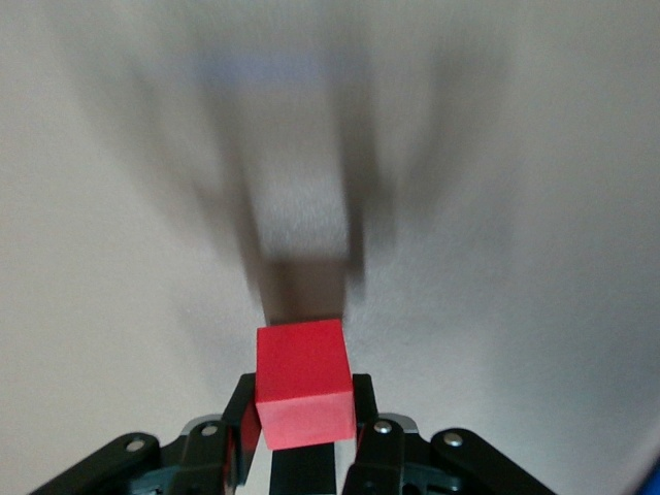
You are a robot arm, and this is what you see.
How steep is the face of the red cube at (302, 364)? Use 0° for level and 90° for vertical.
85 degrees

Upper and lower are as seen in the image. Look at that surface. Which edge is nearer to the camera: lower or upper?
the lower edge

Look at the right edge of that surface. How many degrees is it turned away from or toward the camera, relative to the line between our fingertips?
toward the camera by 1 degree

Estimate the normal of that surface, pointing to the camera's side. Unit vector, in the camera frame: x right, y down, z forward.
[-0.02, -0.81, -0.59]

